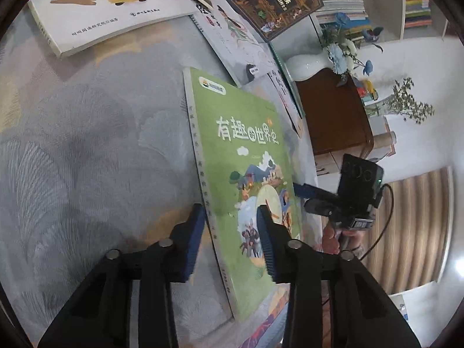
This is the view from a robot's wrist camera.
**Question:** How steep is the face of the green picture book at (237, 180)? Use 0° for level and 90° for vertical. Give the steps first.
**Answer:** Normal (right, down, forward): (0.78, -0.15, -0.61)
Up: (0.79, -0.15, -0.59)
Result: 2 degrees.

